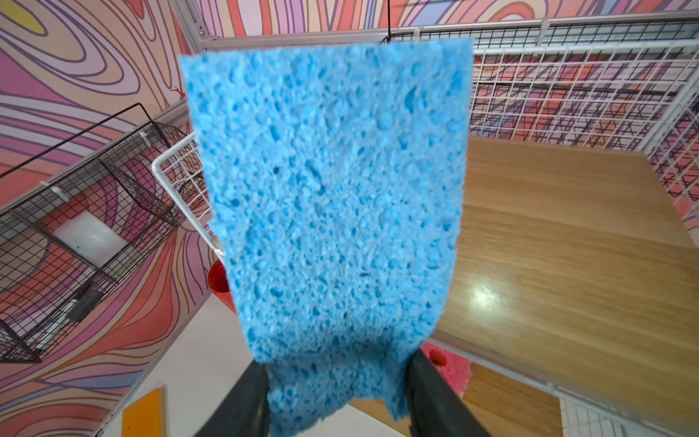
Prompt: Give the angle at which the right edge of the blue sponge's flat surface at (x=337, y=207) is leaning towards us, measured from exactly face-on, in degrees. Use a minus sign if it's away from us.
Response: -6

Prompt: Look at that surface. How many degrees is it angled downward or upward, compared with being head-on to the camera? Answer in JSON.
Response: {"direction": "down", "degrees": 17}

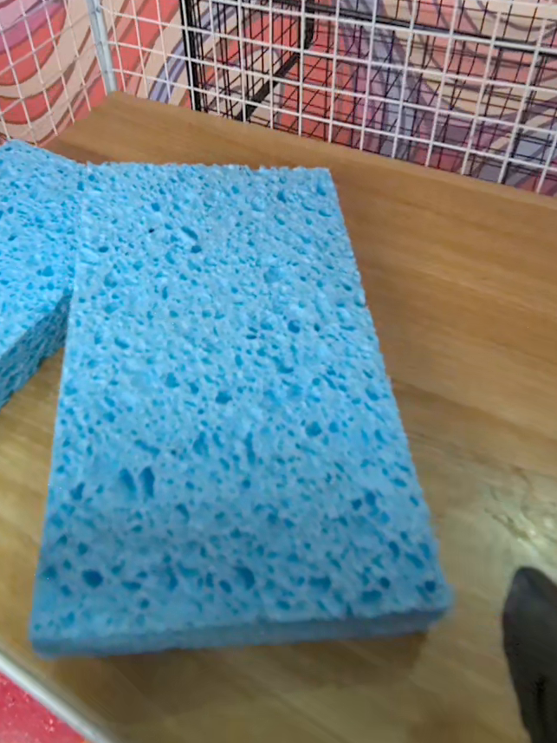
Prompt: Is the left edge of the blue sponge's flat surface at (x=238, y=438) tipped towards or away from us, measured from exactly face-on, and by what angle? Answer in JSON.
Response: {"direction": "towards", "degrees": 4}

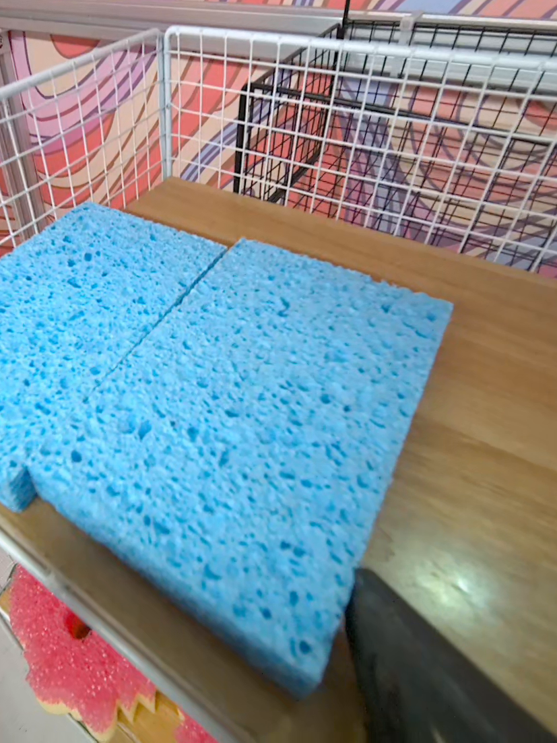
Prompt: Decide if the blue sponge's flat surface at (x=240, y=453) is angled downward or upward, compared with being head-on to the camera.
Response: up

